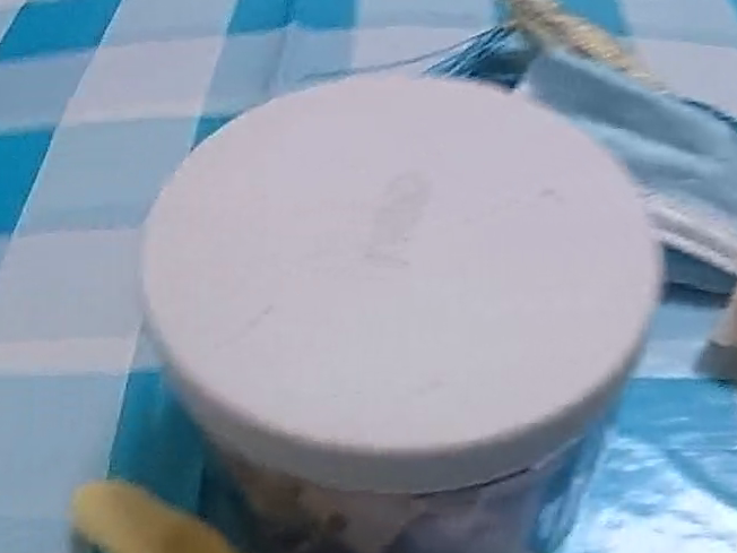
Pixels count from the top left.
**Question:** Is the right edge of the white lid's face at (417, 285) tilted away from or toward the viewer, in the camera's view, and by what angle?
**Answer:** 0°

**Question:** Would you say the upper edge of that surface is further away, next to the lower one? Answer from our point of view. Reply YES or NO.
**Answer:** YES

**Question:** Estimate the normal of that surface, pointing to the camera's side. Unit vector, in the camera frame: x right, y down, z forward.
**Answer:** [-0.04, -0.66, -0.75]

